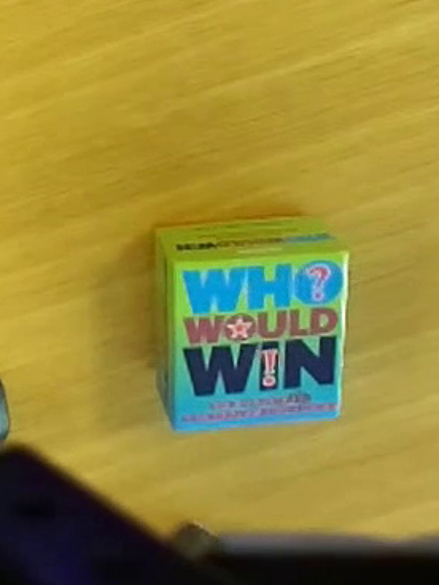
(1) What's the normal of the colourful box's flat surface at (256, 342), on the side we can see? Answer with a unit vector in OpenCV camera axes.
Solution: x=0.24, y=0.43, z=-0.87
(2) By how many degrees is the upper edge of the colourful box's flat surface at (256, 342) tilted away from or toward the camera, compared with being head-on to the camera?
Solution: 29 degrees toward
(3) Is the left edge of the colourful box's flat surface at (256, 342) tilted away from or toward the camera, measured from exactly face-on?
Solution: Toward
